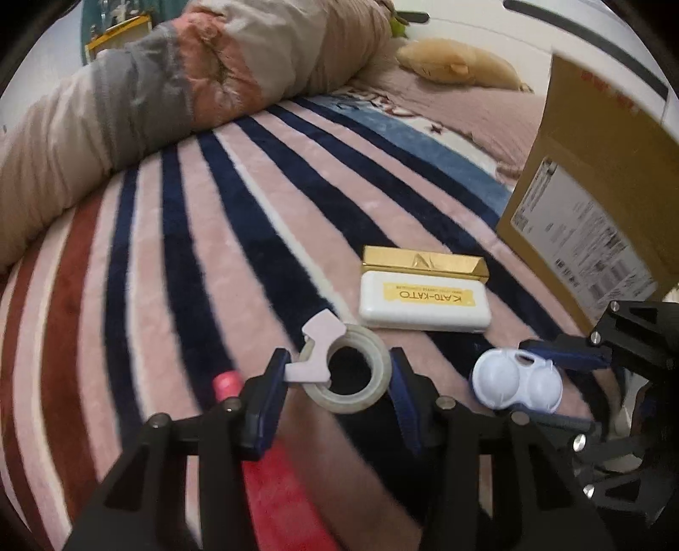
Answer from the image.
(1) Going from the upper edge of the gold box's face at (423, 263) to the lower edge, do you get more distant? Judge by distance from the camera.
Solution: No.
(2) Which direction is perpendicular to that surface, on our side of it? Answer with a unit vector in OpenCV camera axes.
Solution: (0.02, -0.59, -0.81)
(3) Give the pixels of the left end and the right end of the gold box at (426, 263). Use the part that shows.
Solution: (362, 257) and (489, 270)
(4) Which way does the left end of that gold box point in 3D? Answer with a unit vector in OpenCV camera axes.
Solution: (-1.00, -0.08, 0.03)
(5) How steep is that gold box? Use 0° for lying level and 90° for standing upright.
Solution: 0°.
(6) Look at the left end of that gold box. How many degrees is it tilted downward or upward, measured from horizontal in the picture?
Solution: Up by 6°.
